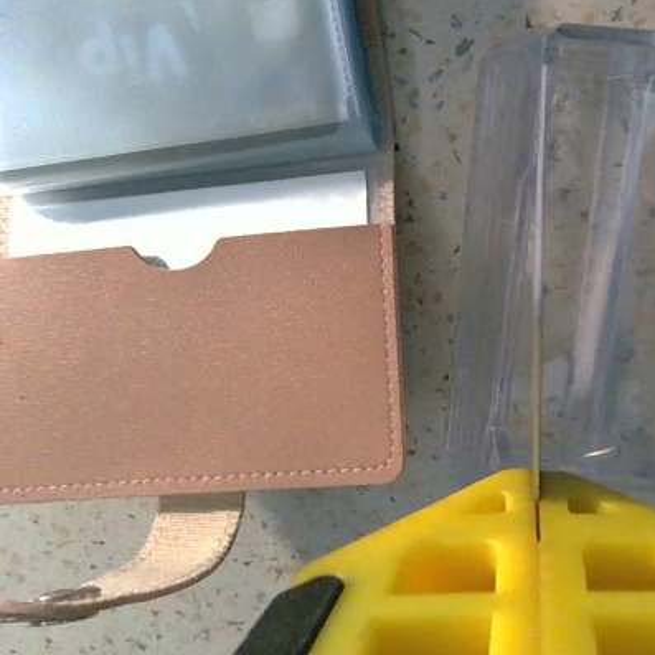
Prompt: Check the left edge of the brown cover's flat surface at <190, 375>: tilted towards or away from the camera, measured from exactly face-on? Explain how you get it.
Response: Normal (right, down, forward): [-0.39, -0.02, -0.92]
Result: away from the camera

